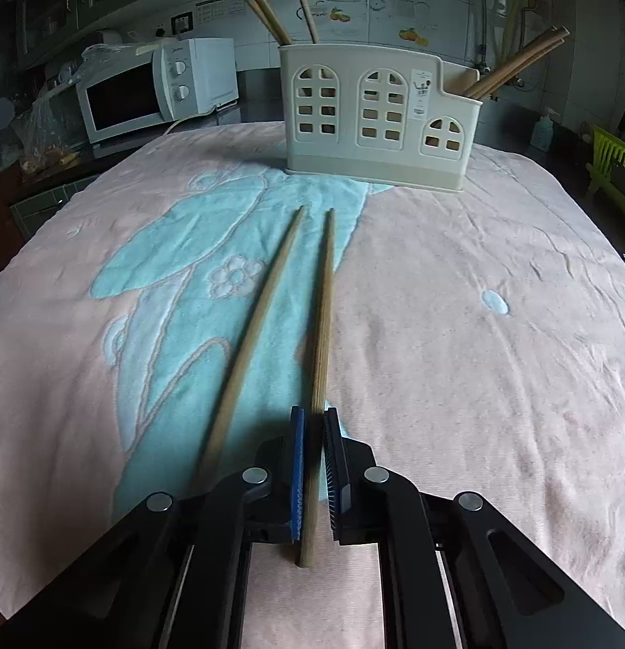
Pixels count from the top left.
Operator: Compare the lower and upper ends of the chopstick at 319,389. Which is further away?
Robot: upper
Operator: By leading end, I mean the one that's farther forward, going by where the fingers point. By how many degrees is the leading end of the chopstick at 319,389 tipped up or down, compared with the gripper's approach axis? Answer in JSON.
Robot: {"direction": "up", "degrees": 39}
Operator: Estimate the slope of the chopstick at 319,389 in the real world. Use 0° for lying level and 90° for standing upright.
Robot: 0 deg
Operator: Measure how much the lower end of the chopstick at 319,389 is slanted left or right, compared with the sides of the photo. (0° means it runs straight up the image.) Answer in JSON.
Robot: {"direction": "left", "degrees": 4}
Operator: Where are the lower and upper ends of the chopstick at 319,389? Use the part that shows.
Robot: 304,567 and 331,208
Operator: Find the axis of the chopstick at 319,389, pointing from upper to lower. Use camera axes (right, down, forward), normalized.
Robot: x=-0.08, y=0.77, z=-0.64
